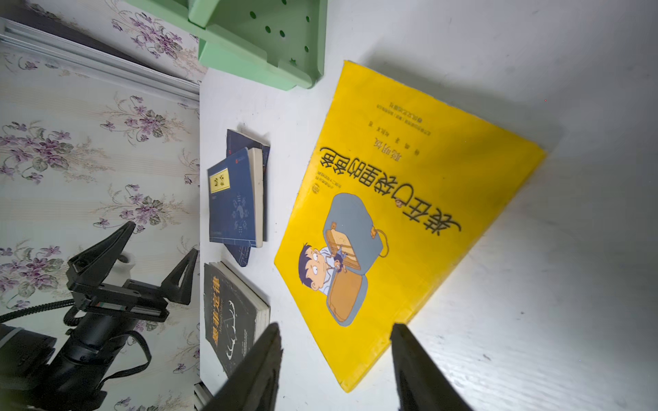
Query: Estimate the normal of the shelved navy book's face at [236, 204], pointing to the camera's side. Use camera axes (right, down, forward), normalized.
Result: [-0.73, 0.04, -0.69]
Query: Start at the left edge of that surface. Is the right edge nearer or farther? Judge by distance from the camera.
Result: Nearer.
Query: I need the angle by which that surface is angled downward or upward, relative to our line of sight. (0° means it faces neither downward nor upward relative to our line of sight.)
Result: Down by 5 degrees.
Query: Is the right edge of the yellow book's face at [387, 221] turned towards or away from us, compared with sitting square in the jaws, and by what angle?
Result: Towards by 45 degrees.
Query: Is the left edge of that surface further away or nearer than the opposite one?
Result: Further away.
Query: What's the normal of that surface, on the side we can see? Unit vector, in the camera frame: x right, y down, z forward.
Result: [-0.72, 0.01, -0.70]
